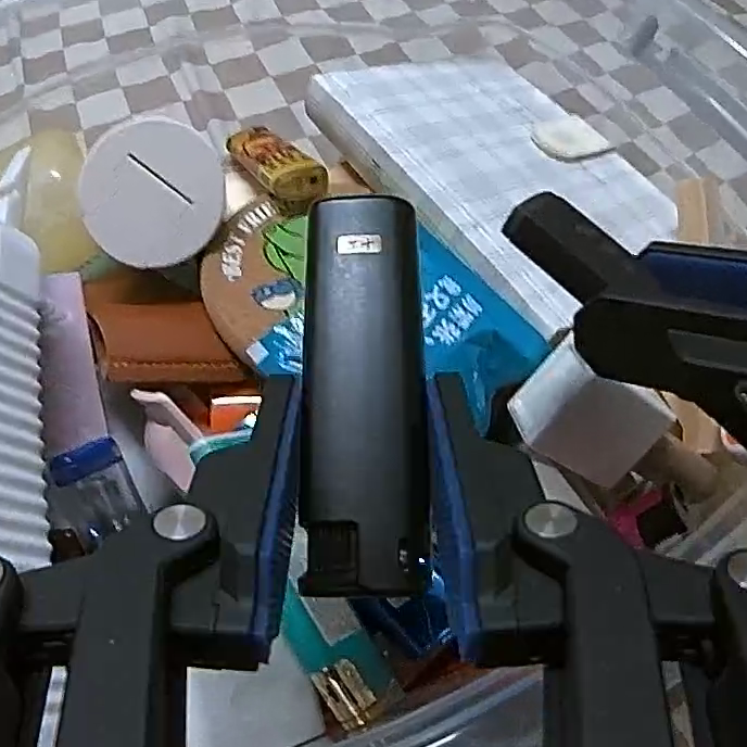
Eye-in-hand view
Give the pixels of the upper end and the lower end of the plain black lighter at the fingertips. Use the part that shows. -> (365, 196) and (368, 597)
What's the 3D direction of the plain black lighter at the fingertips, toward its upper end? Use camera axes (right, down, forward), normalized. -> (-0.01, -0.94, 0.33)
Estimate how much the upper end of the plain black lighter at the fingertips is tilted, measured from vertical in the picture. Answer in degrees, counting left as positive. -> 0
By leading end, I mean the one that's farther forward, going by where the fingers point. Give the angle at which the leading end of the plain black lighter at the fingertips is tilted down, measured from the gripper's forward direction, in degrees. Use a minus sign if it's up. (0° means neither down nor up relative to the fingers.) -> -42
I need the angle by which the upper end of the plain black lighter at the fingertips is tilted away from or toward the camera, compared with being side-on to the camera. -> 19° away from the camera
